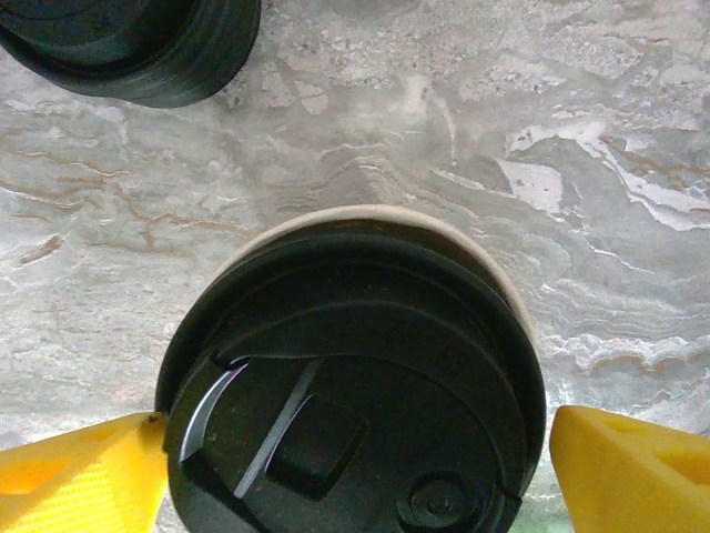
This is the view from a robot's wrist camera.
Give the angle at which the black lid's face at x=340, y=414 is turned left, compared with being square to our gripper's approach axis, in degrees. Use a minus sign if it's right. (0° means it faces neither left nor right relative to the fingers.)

1

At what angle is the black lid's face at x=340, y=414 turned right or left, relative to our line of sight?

left by 4 degrees

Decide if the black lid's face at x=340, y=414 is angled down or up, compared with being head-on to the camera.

down

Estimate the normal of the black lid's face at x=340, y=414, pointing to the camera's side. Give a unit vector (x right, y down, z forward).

(-0.02, 0.23, -0.97)

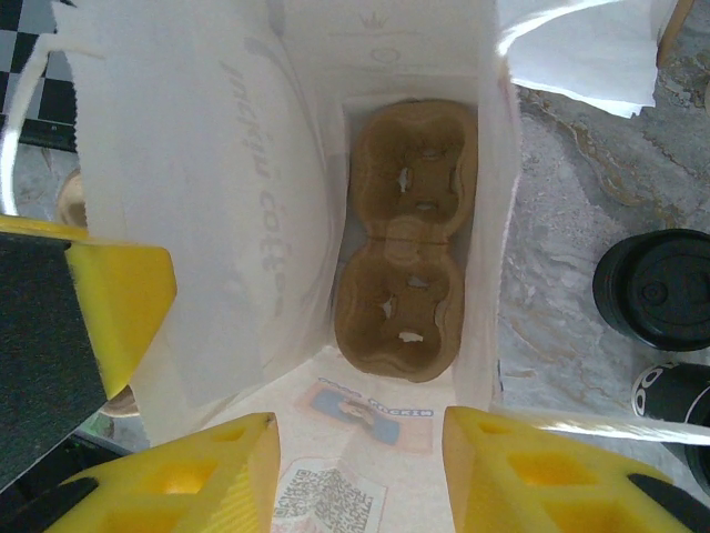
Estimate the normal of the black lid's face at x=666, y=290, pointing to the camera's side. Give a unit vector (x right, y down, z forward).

(-0.21, -0.07, -0.98)

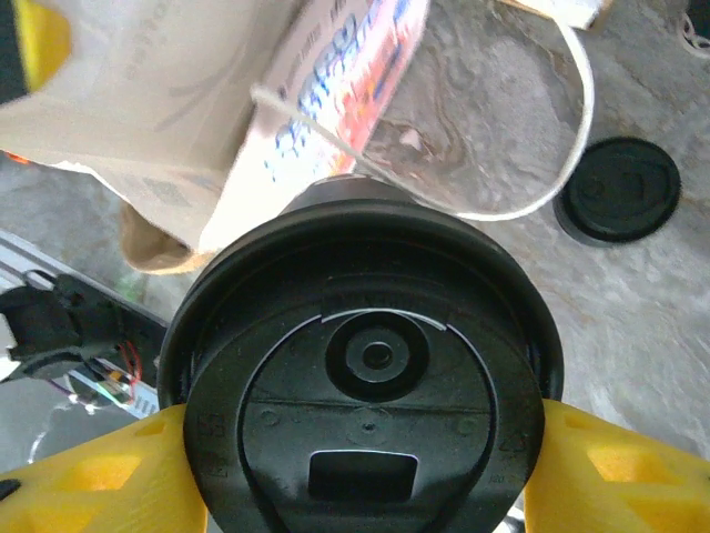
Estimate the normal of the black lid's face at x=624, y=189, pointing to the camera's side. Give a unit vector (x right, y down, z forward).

(-0.32, -0.06, -0.95)

